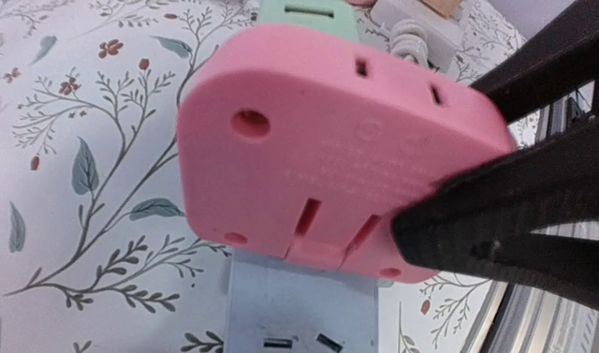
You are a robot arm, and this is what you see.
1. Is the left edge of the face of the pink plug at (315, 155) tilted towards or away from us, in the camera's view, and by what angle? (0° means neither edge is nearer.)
away by 7 degrees
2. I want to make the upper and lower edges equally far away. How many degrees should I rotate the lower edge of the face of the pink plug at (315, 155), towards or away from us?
turn it towards us by 45 degrees
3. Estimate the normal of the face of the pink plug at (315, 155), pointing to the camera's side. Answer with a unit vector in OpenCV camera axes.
(-0.12, 0.74, -0.66)
